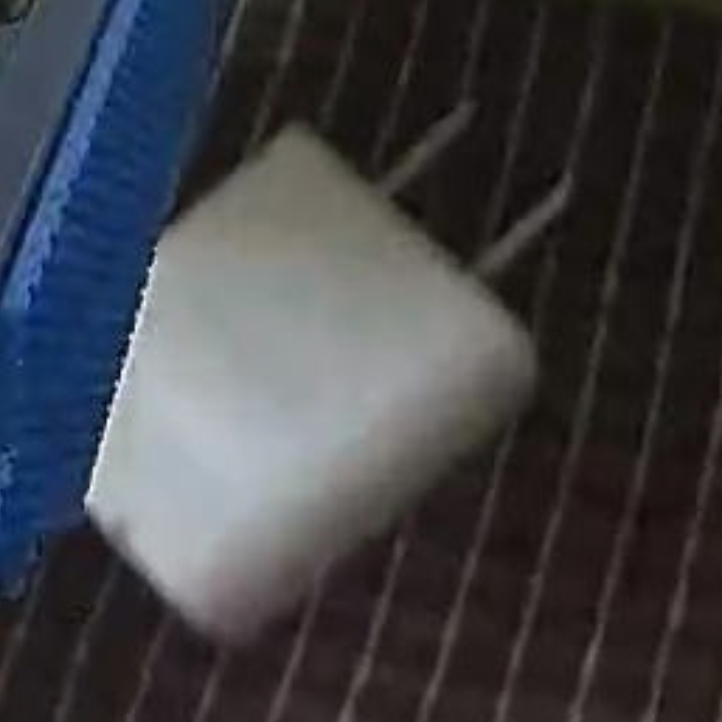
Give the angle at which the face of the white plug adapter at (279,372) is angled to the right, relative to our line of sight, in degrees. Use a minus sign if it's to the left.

-11

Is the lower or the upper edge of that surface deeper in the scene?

the upper edge

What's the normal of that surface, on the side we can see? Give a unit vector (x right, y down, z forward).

x=-0.15, y=-0.30, z=-0.94

